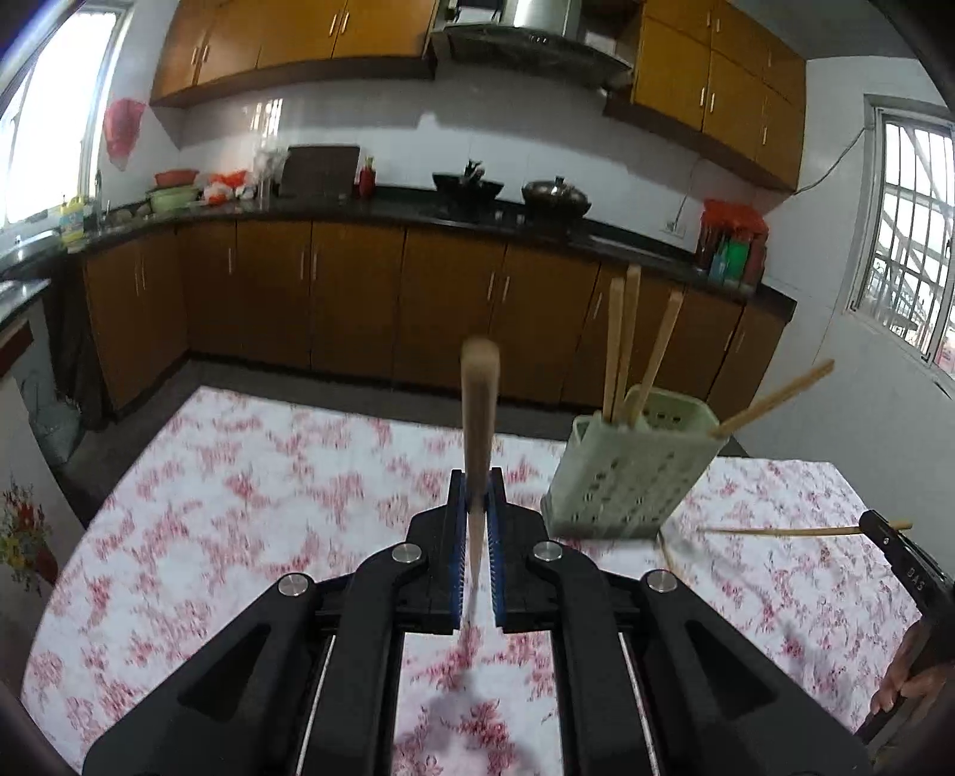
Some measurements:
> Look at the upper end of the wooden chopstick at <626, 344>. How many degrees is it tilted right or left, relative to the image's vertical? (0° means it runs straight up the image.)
7 deg right
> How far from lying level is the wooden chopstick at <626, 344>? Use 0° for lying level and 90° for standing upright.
64 deg
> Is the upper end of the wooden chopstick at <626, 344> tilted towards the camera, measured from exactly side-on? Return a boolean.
True
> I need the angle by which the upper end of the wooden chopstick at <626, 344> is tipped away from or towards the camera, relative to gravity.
24 deg towards
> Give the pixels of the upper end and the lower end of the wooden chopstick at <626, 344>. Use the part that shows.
<633, 265> and <615, 423>
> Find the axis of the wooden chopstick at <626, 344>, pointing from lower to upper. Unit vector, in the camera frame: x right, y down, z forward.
[-0.18, -0.68, -0.71]
